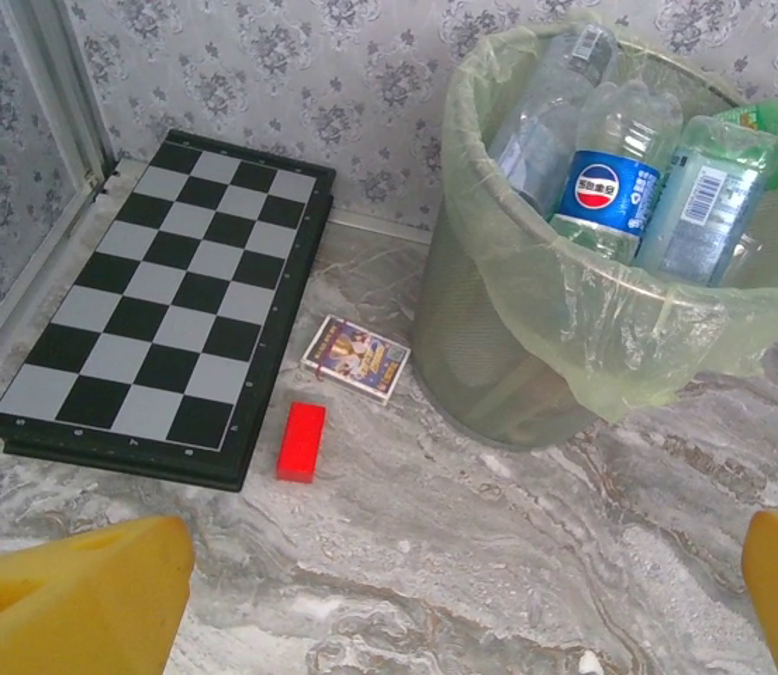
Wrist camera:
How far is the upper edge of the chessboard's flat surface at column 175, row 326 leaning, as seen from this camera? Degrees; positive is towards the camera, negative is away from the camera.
-34
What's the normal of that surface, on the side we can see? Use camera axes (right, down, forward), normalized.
(0.14, -0.53, -0.83)
